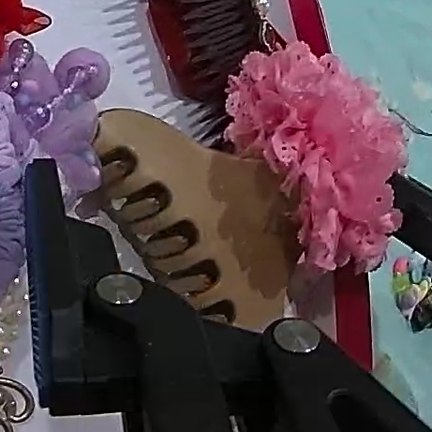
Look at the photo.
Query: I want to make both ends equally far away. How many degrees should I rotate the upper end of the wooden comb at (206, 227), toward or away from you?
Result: Turn it away from me by 20 deg
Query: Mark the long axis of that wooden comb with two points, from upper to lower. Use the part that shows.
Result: (98, 116) and (313, 335)
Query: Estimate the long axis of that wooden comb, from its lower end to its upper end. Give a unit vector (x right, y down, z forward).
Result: [-0.66, -0.68, -0.31]
